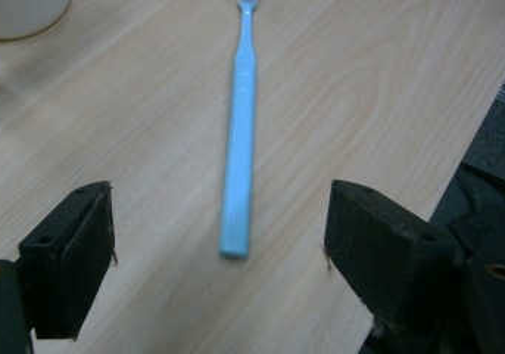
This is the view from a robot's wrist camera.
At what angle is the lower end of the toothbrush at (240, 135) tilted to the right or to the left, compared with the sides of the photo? left by 3 degrees
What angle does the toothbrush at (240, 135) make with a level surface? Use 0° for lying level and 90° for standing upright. 0 degrees
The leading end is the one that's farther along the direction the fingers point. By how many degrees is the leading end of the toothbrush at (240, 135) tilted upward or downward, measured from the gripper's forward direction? up by 48 degrees
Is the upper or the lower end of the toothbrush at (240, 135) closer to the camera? lower
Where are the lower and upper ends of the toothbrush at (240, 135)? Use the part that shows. (233, 258) and (248, 0)
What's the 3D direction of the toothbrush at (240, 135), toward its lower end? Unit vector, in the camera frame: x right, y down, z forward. [-0.04, 0.90, -0.43]
